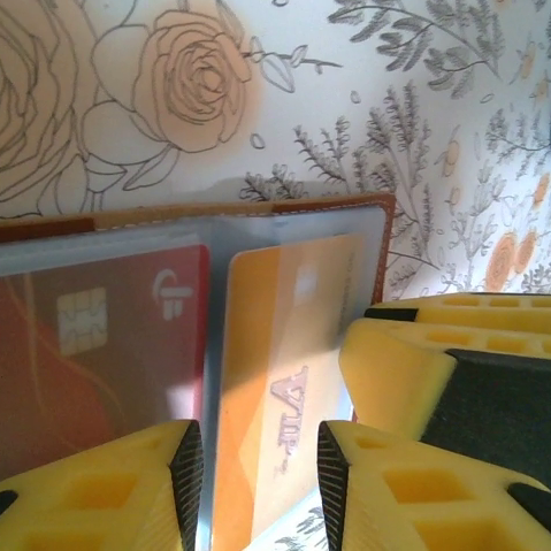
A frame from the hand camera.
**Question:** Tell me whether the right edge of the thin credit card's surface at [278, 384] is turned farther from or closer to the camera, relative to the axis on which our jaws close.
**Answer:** Farther

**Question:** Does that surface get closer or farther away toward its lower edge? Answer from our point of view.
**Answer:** Farther away

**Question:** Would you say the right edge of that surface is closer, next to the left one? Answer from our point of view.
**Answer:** No

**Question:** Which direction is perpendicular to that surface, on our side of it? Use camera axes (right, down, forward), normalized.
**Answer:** [0.75, 0.26, -0.61]

